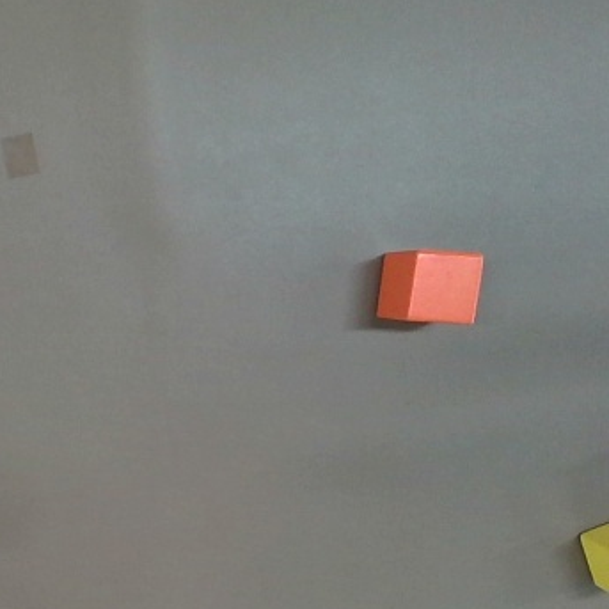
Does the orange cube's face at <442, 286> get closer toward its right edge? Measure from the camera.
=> no
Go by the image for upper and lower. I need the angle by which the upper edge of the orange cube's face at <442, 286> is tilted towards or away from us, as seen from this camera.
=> 0°
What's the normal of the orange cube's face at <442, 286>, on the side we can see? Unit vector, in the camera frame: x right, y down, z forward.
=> (0.35, 0.01, -0.94)
